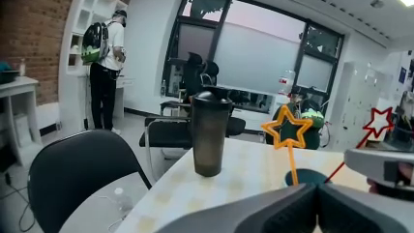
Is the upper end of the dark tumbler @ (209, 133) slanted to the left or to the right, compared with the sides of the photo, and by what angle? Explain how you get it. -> Ends: upper (212, 91); lower (209, 176)
Result: to the right by 2°
